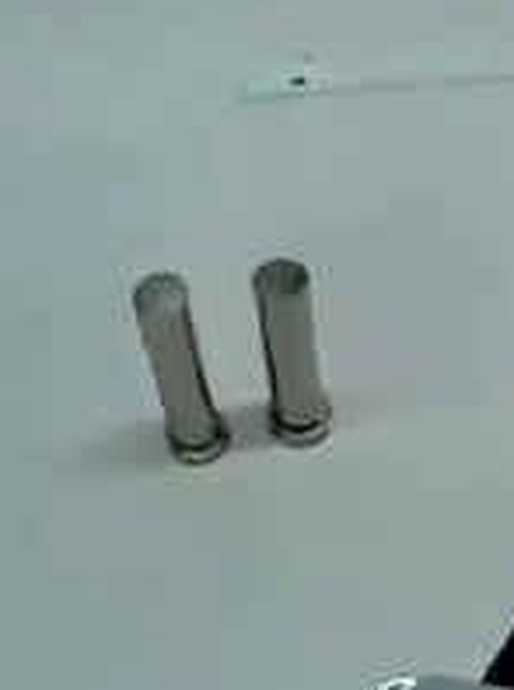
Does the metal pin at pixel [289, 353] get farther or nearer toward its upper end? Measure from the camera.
Nearer.
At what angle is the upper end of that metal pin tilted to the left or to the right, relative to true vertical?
0°.
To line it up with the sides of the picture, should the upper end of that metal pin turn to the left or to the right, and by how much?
Turn it right by 8°.
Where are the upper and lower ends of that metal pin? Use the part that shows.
[279, 260] and [305, 446]
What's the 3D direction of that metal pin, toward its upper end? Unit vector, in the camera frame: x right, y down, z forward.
x=-0.11, y=-0.74, z=-0.67
